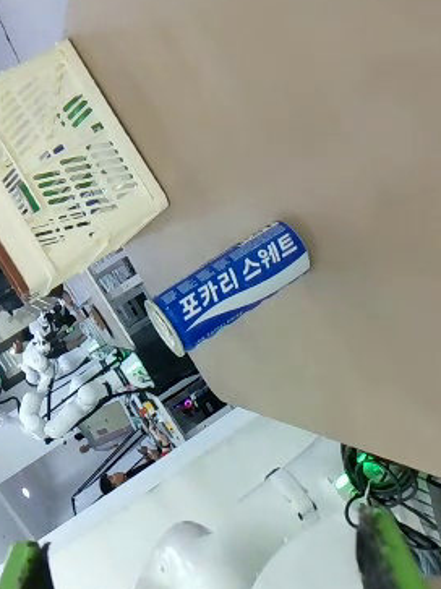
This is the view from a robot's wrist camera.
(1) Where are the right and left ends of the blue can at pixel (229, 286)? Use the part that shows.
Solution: (300, 239) and (159, 334)
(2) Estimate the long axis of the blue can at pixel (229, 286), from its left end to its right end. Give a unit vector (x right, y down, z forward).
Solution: [0.80, -0.54, 0.28]
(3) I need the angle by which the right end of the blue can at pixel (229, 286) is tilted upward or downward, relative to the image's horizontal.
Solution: 34 degrees up
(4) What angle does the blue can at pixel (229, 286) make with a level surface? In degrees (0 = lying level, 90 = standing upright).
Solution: 88 degrees
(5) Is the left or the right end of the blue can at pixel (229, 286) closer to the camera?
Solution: left
